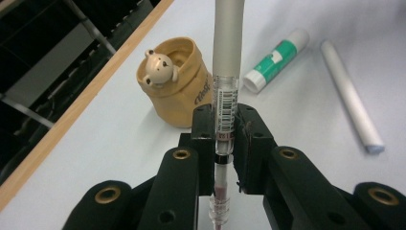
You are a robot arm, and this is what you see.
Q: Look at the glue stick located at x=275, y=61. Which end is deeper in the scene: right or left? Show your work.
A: Ends: right x=306, y=31; left x=247, y=88
Axis, left to right (right, down, forward): (0.72, -0.68, 0.15)
Result: the right end
